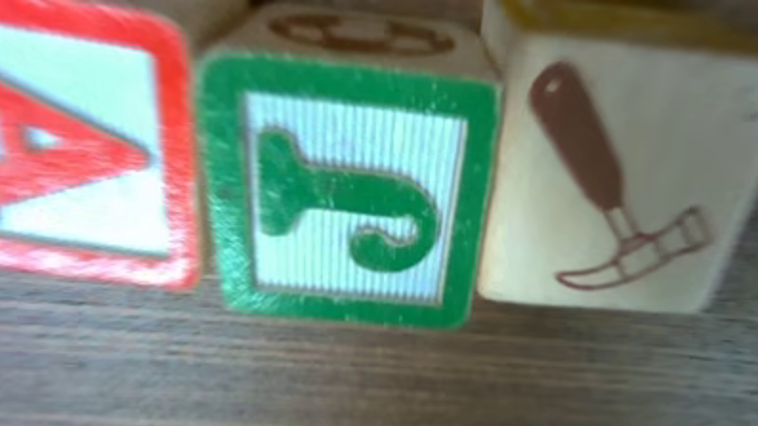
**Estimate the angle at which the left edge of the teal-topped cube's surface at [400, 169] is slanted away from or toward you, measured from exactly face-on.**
2° away

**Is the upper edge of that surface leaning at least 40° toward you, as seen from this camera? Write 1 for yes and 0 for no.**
0

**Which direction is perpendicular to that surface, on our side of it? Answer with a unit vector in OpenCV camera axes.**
[-0.06, 0.43, -0.90]

